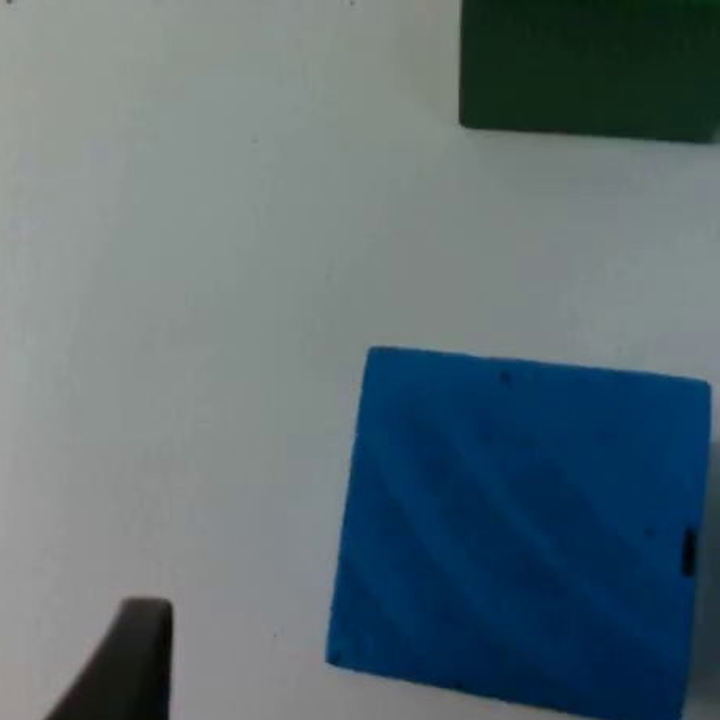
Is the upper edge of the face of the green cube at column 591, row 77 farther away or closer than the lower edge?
closer
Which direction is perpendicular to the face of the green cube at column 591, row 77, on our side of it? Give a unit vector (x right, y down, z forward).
x=-0.19, y=0.93, z=-0.31
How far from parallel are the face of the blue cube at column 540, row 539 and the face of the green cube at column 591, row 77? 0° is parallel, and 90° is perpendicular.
86 degrees
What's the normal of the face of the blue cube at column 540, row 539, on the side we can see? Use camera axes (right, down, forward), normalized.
x=-0.11, y=-0.25, z=-0.96
